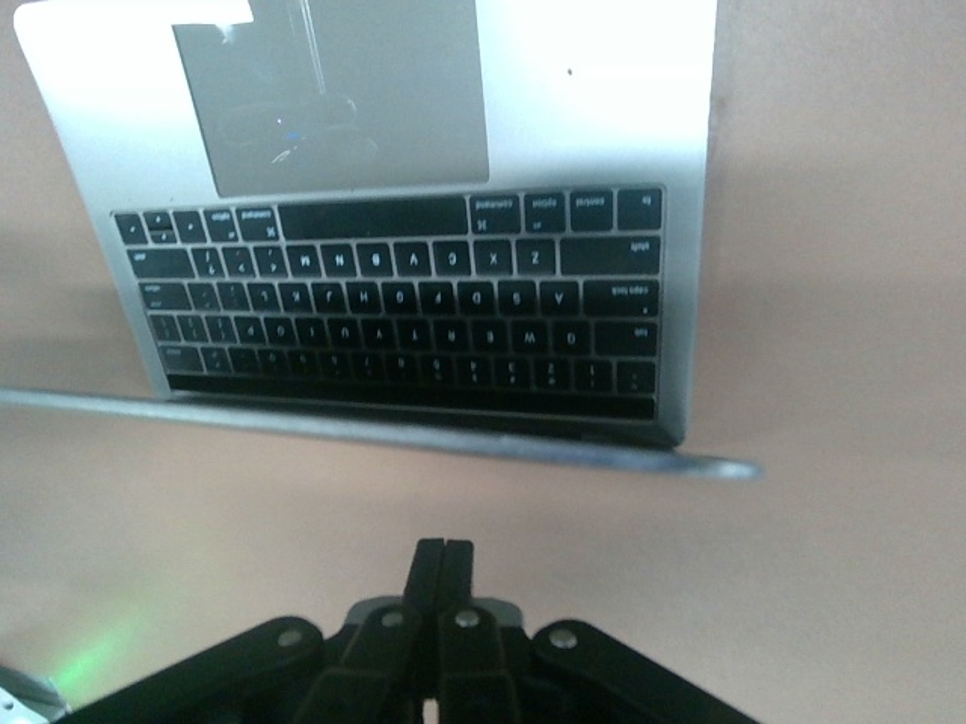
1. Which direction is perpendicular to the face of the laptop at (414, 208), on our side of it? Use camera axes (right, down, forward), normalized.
(-0.27, 0.42, -0.87)
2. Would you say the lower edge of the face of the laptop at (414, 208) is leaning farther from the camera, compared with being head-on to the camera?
yes
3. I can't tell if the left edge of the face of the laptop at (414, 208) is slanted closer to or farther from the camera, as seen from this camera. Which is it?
farther
